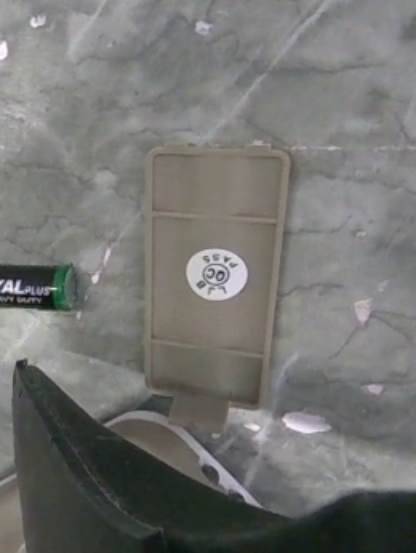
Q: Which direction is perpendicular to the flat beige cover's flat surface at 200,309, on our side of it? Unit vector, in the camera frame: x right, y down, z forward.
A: [-0.14, 0.47, -0.87]
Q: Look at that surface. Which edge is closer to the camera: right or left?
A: the right edge
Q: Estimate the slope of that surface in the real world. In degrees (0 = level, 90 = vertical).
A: 1°
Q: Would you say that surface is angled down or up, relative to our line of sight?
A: down
